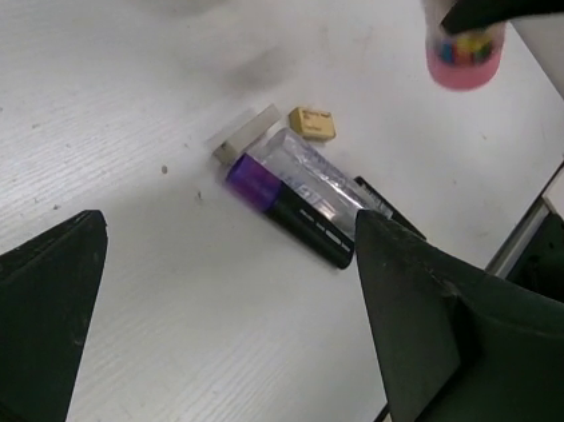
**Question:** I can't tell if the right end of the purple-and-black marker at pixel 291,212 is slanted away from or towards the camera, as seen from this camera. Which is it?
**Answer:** away

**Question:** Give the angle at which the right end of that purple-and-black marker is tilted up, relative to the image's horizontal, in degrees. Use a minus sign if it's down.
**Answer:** -38

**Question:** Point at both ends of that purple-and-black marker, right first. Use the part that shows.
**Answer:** 352,260 and 232,167

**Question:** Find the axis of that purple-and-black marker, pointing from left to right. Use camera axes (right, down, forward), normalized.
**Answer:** x=0.75, y=0.57, z=0.34

